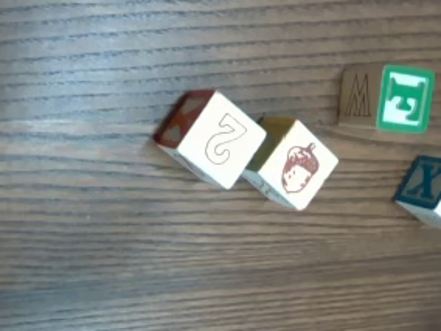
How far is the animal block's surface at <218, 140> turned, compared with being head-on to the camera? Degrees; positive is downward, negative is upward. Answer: 5
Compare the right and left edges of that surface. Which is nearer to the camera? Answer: Left
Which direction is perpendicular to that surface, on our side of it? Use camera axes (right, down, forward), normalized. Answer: x=0.41, y=0.12, z=-0.90
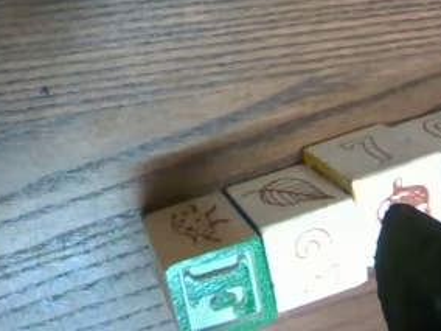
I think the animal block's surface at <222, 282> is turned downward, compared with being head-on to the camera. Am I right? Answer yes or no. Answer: Yes
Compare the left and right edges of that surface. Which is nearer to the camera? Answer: Left
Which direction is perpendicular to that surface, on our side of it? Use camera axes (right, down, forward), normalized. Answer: x=0.34, y=0.35, z=-0.87
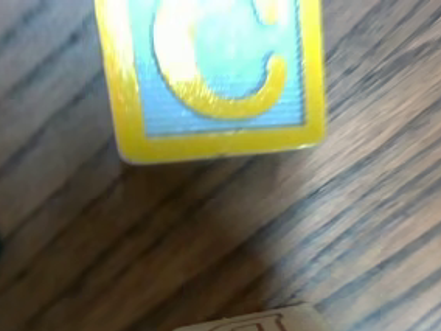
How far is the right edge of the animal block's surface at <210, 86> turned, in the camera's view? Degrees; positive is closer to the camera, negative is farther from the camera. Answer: -5
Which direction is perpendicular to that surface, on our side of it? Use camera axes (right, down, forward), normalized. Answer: x=0.10, y=0.04, z=-0.99
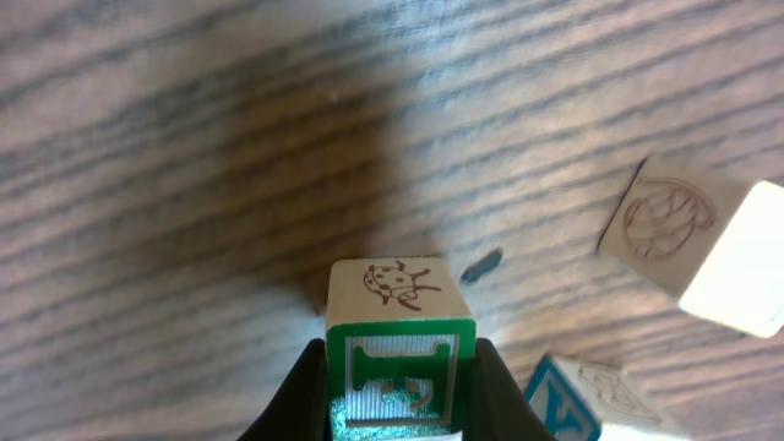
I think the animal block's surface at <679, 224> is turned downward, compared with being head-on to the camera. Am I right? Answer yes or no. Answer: No
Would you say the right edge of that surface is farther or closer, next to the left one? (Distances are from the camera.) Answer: Closer
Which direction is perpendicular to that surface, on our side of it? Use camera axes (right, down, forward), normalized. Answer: x=-0.93, y=-0.30, z=-0.23
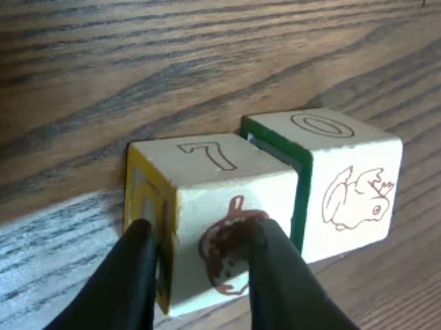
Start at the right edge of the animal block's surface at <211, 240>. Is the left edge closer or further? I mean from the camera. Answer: Closer
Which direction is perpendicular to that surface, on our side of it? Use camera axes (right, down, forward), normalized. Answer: x=0.48, y=0.30, z=-0.83
